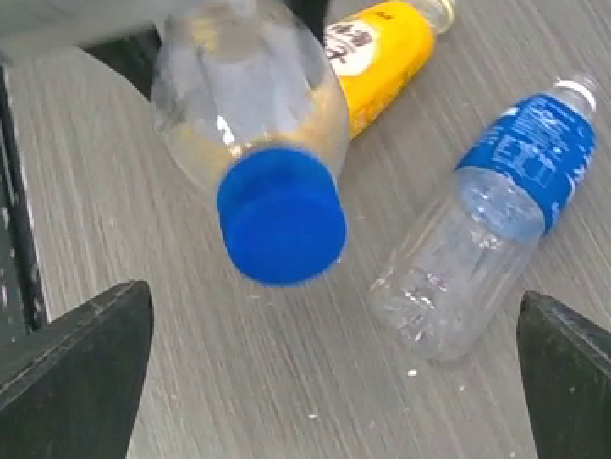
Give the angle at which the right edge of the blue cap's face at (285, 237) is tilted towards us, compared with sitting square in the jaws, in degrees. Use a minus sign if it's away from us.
-11
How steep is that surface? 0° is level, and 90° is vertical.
53 degrees
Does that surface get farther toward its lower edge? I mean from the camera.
Yes
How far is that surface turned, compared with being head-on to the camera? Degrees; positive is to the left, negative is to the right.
-8
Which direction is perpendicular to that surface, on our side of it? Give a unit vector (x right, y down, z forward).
(0.14, 0.47, -0.87)
